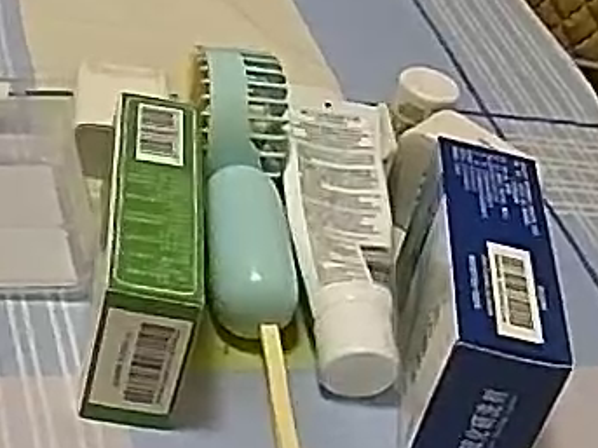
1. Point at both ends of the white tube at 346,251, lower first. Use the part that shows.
353,401 and 336,101
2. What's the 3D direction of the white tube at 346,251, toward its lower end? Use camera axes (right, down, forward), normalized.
[0.01, 0.68, -0.74]
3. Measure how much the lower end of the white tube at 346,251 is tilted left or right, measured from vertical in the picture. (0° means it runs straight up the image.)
right by 3 degrees
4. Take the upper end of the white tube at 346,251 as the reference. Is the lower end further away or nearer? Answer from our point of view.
nearer
